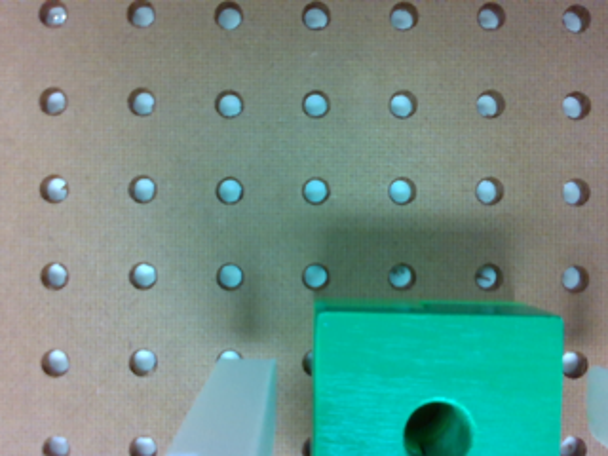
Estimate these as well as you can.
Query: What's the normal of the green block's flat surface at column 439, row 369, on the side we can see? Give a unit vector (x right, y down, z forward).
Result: [0.01, 0.02, -1.00]
